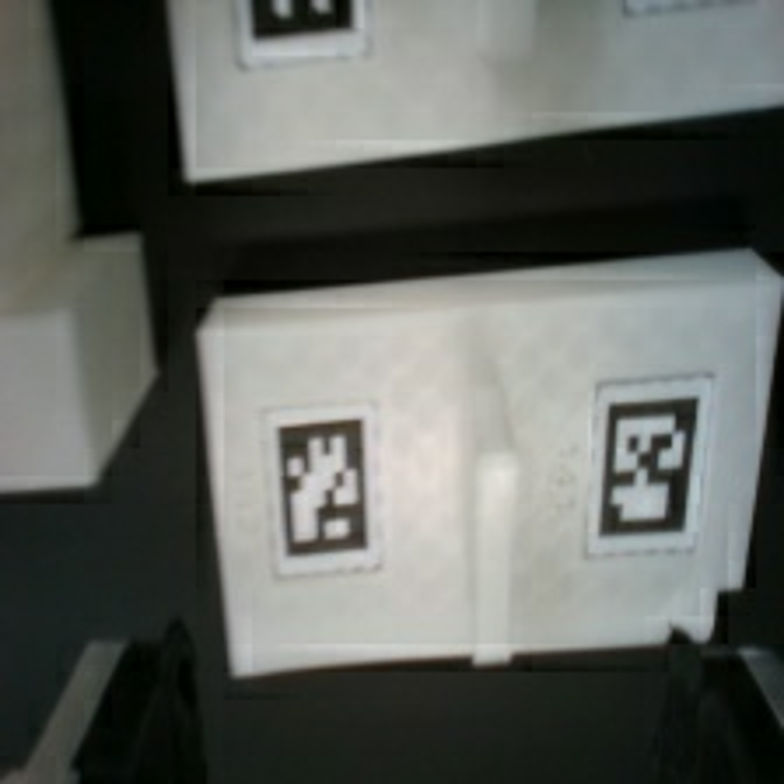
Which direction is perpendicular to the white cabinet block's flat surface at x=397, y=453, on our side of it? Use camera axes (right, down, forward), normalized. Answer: (-0.01, 0.39, -0.92)
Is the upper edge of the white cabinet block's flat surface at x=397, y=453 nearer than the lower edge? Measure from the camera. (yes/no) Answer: Yes
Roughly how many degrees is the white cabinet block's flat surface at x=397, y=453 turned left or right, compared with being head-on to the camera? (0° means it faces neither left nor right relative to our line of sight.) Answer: 0 degrees
